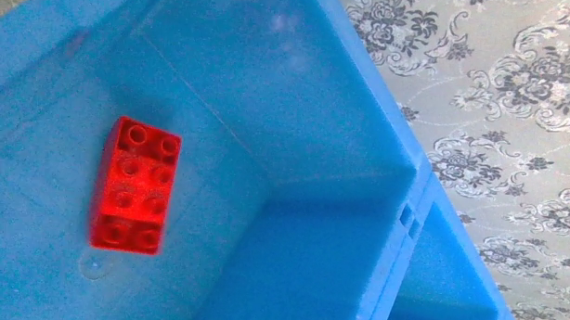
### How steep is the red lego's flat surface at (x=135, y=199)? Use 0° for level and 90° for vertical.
5 degrees.

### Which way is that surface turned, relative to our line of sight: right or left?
Right.

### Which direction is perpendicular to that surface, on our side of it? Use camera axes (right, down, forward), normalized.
x=0.58, y=-0.05, z=-0.81

